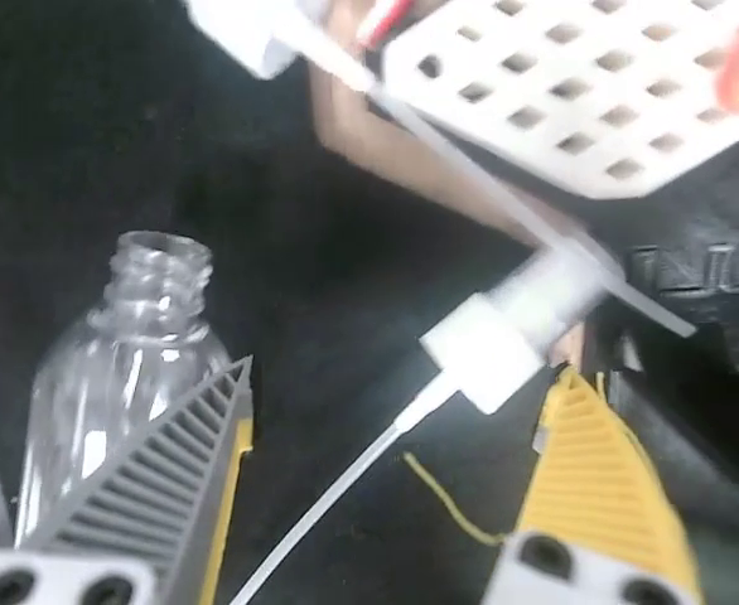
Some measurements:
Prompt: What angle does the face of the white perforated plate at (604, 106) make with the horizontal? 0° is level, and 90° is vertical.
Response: 5°

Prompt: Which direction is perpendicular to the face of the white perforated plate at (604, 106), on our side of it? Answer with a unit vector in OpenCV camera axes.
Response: [0.00, 0.35, -0.94]

